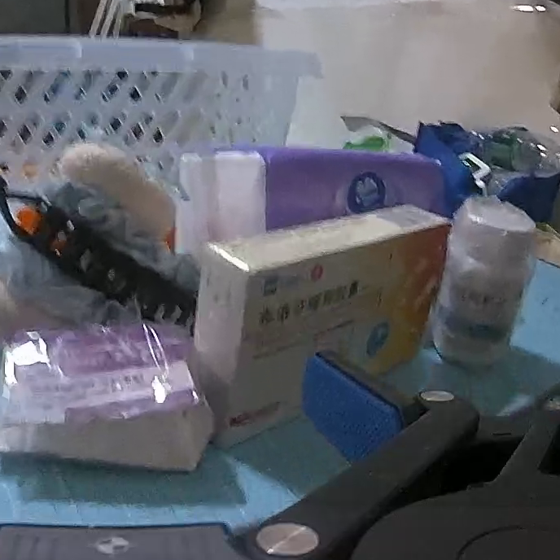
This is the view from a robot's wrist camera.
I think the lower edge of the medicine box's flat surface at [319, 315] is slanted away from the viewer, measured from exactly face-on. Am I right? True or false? true
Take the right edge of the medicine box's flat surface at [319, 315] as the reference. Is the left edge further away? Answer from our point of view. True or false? false
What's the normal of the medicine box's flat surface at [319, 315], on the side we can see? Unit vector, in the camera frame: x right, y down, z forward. x=0.69, y=0.36, z=-0.62
